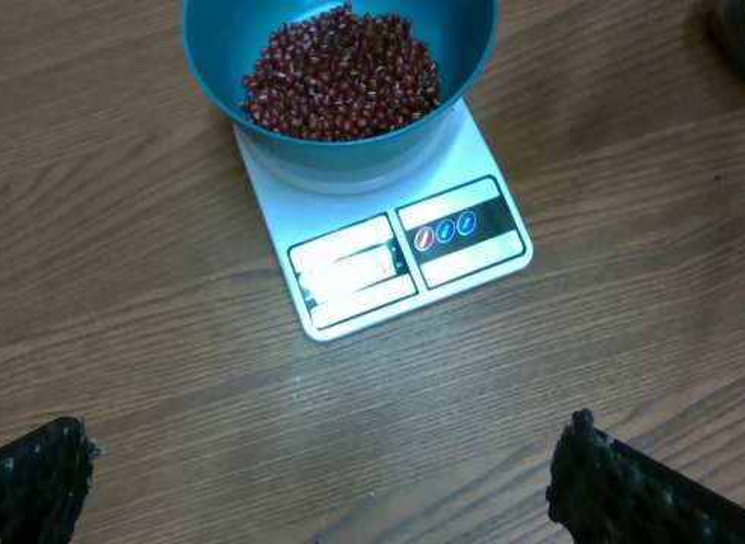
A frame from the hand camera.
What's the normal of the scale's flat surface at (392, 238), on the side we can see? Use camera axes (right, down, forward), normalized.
(0.06, -0.18, -0.98)
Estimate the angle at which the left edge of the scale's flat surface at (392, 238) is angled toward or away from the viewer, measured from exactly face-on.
6 degrees toward
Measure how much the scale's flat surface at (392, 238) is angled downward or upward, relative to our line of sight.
14 degrees up
